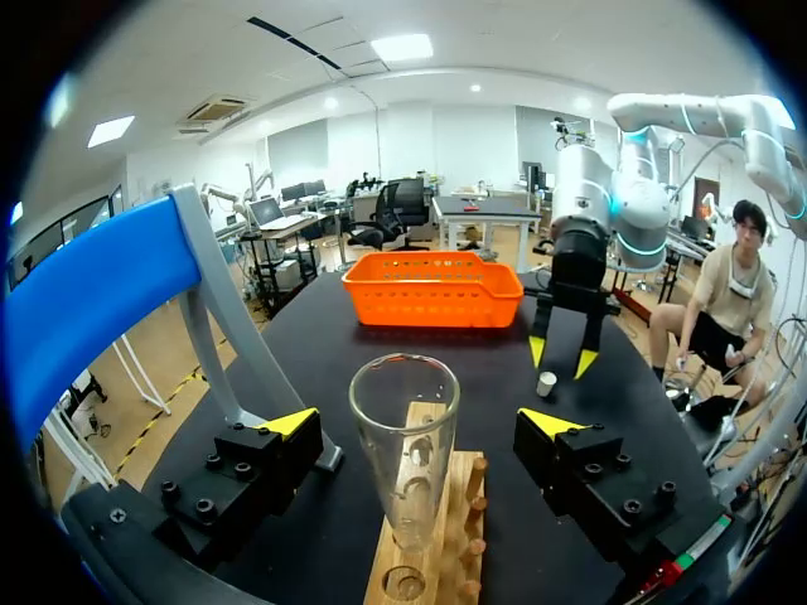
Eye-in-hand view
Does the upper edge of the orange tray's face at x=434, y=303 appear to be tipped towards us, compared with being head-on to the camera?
yes

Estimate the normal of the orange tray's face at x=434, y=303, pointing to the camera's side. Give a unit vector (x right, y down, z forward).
x=-0.15, y=0.61, z=-0.77

